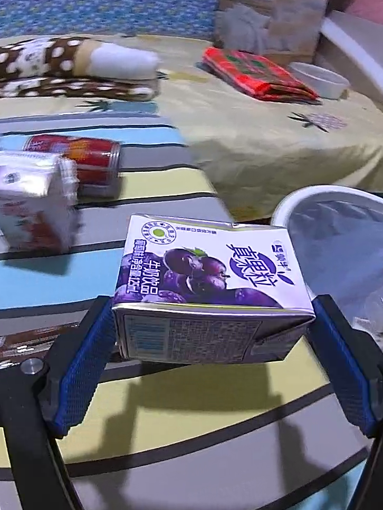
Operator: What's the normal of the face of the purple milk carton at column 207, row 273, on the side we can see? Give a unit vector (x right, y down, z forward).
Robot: (0.09, -0.69, -0.72)
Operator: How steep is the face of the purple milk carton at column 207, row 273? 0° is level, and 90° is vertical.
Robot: 3 deg
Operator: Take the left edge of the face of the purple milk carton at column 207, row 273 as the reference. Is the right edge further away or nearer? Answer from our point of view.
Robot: further away
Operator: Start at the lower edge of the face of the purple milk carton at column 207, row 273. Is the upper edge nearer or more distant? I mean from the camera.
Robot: more distant
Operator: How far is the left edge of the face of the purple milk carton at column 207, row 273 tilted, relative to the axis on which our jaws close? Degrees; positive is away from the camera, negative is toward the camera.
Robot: -7
